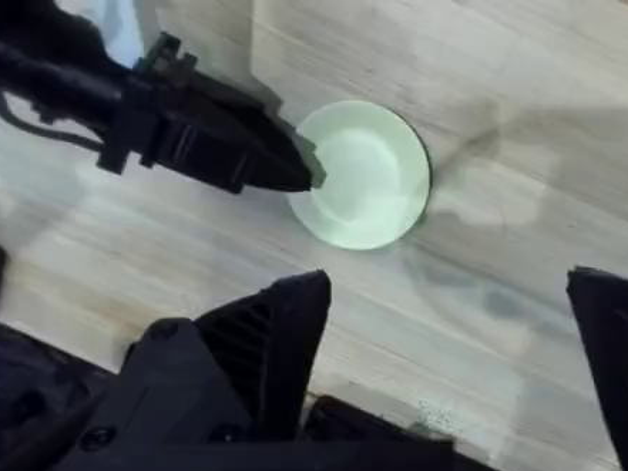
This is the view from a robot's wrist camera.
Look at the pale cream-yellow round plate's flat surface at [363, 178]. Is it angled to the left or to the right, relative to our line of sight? left
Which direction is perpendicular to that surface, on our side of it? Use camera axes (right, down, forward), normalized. [-0.34, 0.17, -0.93]
